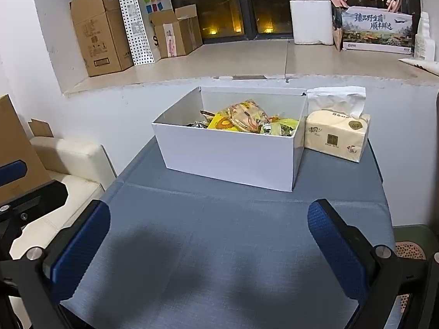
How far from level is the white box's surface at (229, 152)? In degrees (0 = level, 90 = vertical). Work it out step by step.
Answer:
Normal (right, down, forward): [-0.41, 0.62, -0.67]
Up: [-0.15, -0.77, -0.61]
Result: 89°
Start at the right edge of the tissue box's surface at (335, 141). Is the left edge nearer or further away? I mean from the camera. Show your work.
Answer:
Normal (right, down, forward): [-0.64, 0.55, -0.54]
Result: further away
